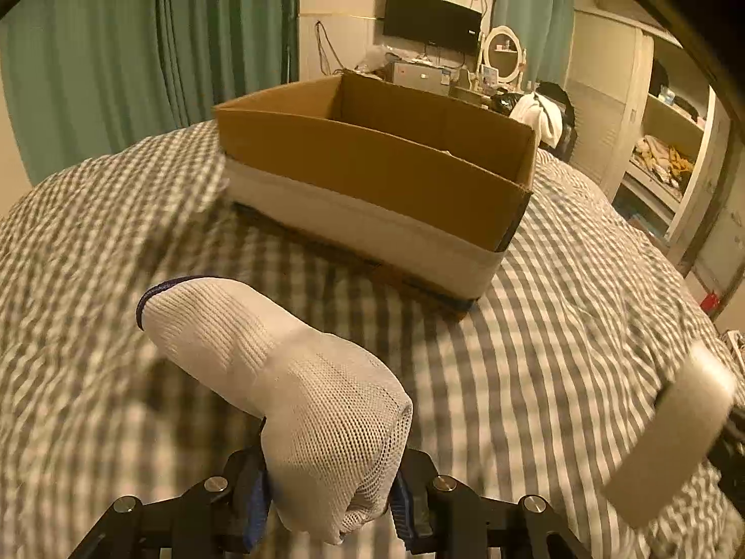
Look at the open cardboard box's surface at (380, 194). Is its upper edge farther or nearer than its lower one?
nearer
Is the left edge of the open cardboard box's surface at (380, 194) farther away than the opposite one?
yes
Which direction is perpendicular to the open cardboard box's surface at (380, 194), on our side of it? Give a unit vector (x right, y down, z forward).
(-0.44, 0.58, -0.69)
